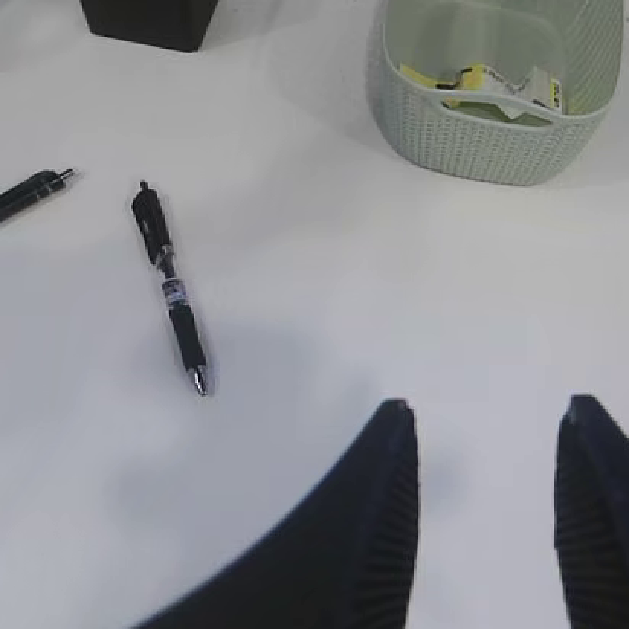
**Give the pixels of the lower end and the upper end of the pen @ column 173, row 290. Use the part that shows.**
column 205, row 395 and column 139, row 183

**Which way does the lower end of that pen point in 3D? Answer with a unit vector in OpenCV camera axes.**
[0.33, 0.84, -0.43]

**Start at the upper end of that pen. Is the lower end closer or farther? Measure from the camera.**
Closer.

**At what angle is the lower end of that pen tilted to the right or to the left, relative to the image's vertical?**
Right by 17°.

